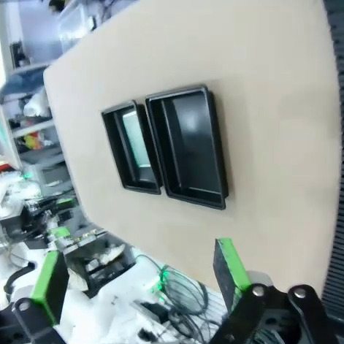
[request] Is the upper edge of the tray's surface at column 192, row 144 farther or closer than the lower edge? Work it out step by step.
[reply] Normal (right, down, forward): x=-0.71, y=0.34, z=-0.61
Result: Closer
